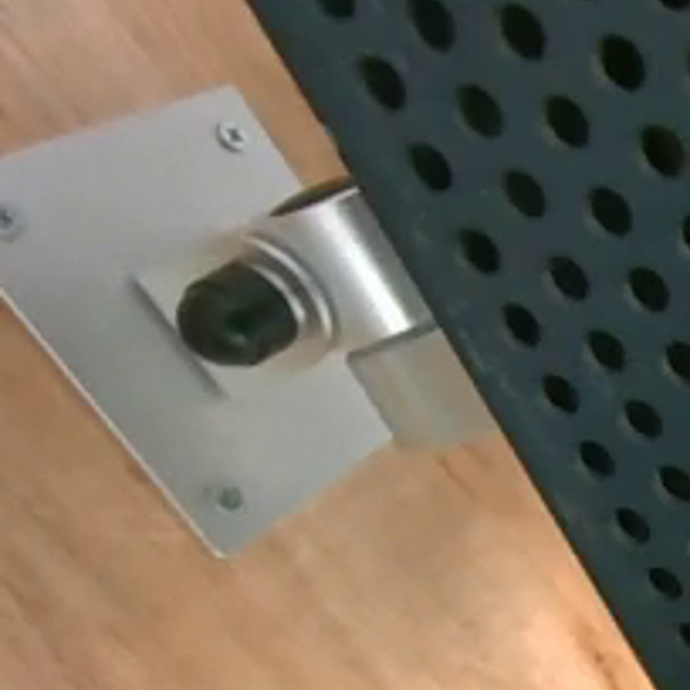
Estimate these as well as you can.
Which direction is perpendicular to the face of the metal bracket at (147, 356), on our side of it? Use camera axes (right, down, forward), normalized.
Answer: [0.63, -0.32, -0.71]
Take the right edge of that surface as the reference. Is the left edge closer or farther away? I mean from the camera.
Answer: Closer
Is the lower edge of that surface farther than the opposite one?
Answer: No
